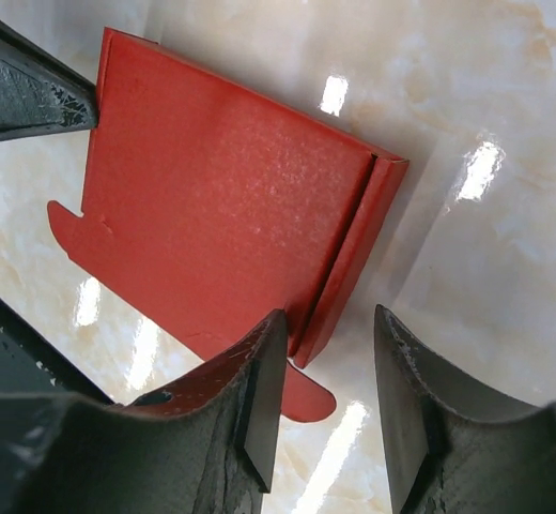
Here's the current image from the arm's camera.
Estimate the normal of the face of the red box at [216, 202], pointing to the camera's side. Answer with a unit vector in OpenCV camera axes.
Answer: x=-0.55, y=0.20, z=-0.81
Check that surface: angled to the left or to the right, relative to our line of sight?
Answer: left
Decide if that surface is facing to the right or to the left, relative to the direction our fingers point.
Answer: left
